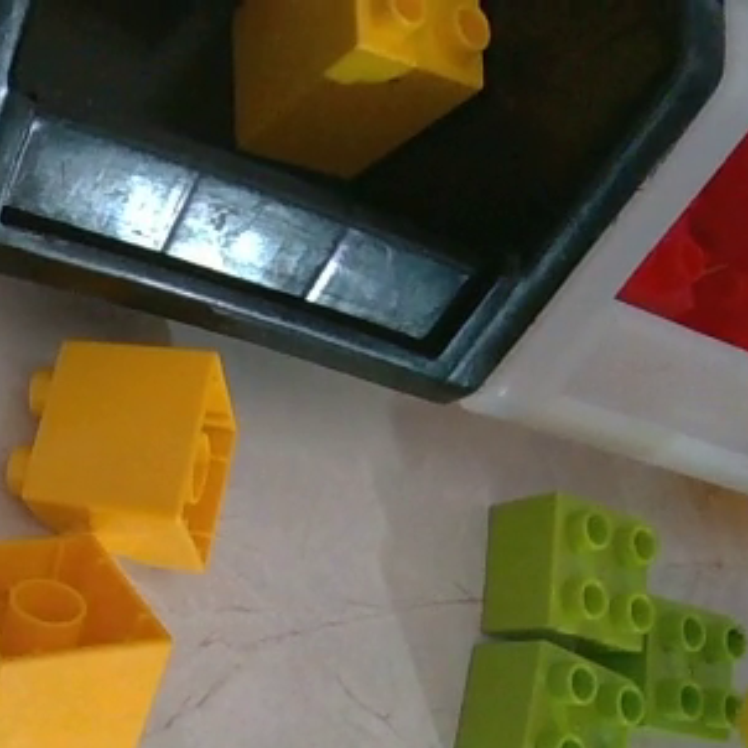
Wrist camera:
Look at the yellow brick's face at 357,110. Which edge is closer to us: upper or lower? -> Upper
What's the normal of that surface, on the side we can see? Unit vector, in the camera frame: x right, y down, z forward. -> [0.04, 0.94, -0.33]
